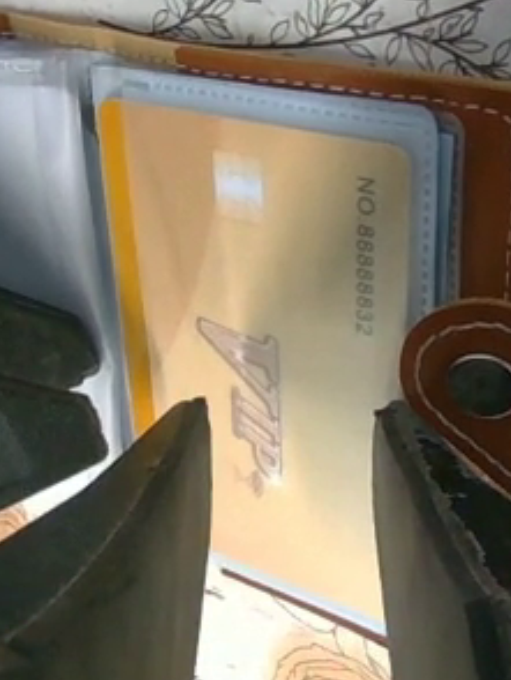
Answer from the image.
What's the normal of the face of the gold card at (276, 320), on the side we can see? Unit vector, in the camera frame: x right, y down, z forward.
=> [-0.57, 0.42, -0.70]
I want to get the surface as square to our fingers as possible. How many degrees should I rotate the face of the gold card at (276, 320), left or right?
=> turn it 35 deg right
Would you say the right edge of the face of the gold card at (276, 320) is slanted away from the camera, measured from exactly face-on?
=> no
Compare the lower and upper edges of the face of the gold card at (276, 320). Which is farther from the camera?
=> the lower edge
